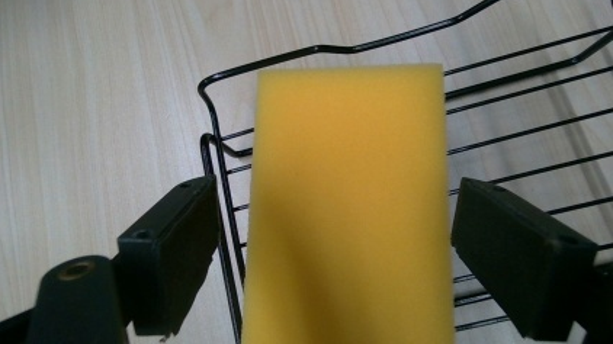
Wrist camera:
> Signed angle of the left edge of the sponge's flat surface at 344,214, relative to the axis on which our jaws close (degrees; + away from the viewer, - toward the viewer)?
6
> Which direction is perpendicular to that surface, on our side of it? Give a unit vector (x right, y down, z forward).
[-0.09, -0.22, -0.97]
